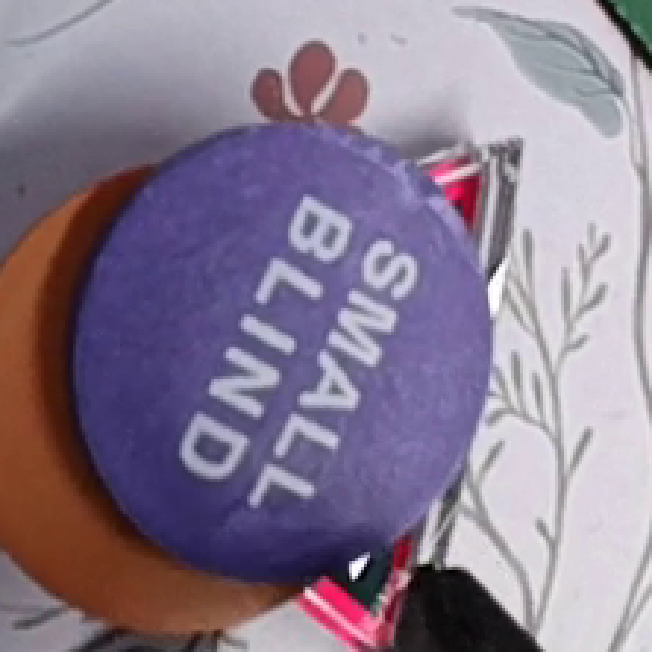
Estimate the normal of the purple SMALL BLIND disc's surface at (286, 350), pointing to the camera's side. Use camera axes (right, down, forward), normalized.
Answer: [0.47, 0.06, -0.88]
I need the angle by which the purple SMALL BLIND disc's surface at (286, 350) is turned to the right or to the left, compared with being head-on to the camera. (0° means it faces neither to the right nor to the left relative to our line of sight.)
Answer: right by 26 deg
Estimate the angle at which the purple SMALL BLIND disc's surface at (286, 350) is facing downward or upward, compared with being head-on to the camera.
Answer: down by 6 deg
